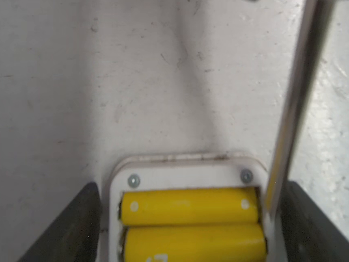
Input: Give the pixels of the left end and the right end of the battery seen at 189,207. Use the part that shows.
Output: 120,209 and 258,206
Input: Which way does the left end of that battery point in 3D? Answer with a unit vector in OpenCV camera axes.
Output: x=-1.00, y=0.02, z=0.02
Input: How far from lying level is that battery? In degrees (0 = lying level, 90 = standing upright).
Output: 2 deg.
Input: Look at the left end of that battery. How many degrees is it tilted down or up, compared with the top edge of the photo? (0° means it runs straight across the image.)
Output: 1 deg down.
